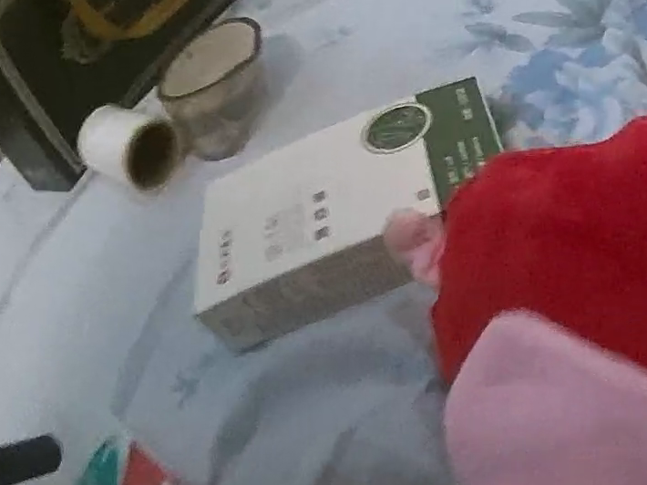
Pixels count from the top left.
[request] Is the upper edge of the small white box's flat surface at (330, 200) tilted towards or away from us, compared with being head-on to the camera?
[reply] away
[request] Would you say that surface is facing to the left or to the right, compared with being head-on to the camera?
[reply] left
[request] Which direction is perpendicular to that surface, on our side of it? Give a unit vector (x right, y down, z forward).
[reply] (-0.44, -0.58, -0.69)
